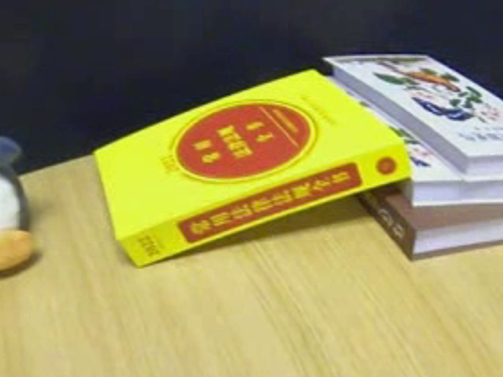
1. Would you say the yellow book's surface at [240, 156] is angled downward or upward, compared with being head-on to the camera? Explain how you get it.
Normal (right, down, forward): [-0.31, -0.73, -0.61]
Result: upward
